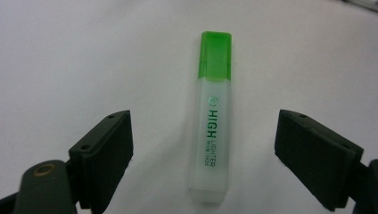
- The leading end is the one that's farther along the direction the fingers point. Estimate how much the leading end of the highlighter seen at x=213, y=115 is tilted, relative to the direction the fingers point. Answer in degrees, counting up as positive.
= 57
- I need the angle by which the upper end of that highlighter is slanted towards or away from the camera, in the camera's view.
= 15° away
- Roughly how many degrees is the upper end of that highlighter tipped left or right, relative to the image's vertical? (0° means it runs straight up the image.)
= 3° right
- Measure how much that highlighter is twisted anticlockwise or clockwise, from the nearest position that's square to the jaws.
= 6° clockwise
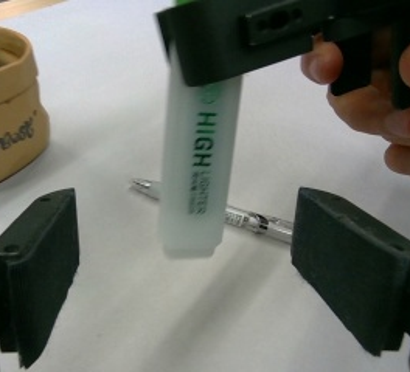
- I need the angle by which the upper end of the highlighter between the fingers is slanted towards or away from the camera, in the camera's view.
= 16° towards
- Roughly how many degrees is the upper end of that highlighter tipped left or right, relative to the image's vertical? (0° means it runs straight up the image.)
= 8° right
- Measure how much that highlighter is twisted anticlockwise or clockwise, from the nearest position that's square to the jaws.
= 5° clockwise
